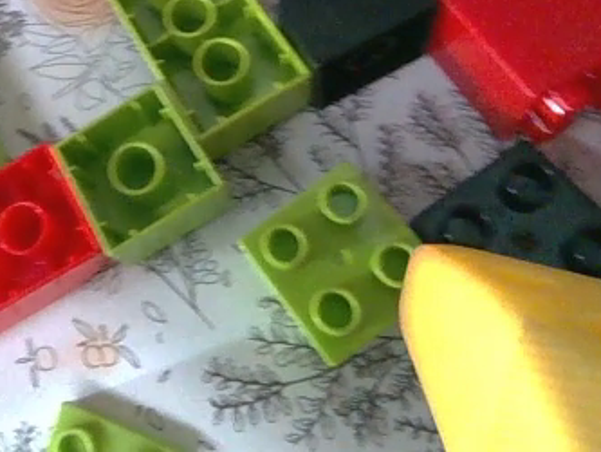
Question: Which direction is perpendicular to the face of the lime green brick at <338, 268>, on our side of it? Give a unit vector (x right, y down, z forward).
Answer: x=-0.05, y=-0.20, z=-0.98

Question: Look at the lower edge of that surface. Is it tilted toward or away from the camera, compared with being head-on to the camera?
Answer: Toward.

